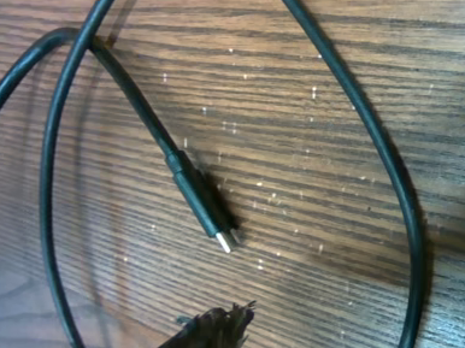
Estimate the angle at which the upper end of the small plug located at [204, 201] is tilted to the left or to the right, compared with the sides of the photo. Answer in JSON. {"direction": "left", "degrees": 33}
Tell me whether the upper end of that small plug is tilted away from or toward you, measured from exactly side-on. Away
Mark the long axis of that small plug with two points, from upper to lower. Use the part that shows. [172, 152] and [235, 248]
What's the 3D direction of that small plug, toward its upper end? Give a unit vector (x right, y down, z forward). x=-0.51, y=-0.82, z=0.24
